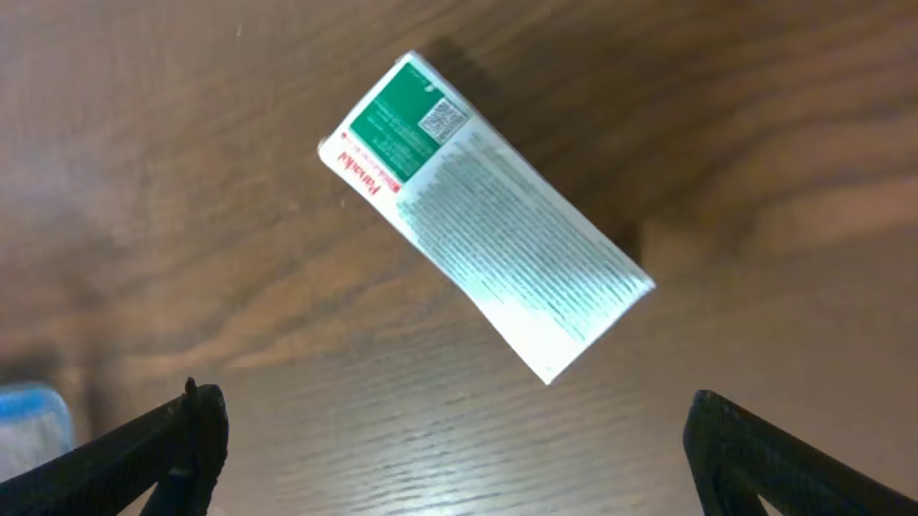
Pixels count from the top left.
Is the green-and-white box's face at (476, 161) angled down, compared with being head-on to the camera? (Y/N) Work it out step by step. Normal (right, down, forward): (-0.20, -0.12, -0.97)
Result: N
